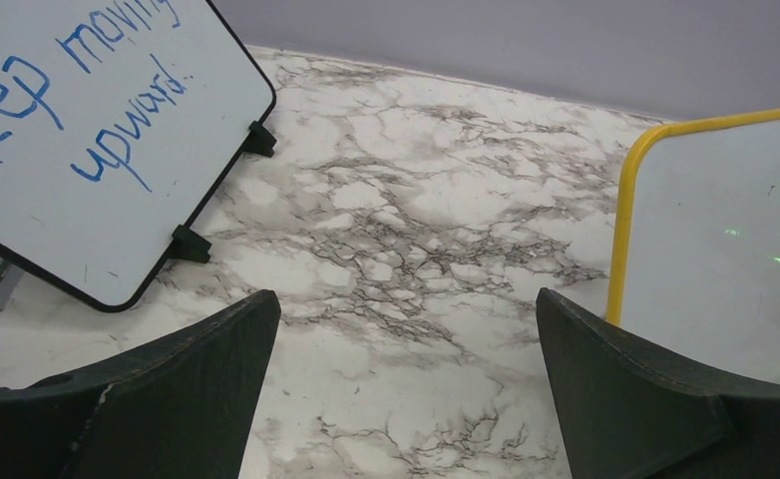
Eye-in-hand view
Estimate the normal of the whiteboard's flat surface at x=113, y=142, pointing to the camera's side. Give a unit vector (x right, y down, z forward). x=0.86, y=-0.11, z=-0.50
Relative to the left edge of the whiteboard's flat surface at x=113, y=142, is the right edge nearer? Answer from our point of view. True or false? False.
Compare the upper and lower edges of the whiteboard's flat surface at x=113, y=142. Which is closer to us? Lower.
